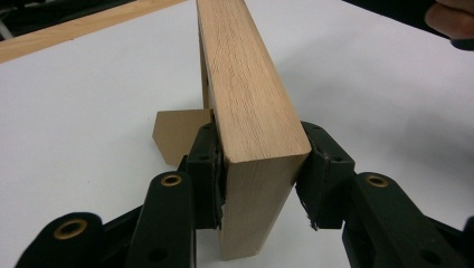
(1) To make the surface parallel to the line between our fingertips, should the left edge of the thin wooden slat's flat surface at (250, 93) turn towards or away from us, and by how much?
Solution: Turn it 5 degrees away from us.
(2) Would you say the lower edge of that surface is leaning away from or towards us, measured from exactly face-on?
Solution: Towards us.
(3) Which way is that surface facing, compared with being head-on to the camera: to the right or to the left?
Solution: To the right.
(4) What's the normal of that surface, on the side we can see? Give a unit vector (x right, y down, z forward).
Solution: [0.08, -0.60, -0.80]
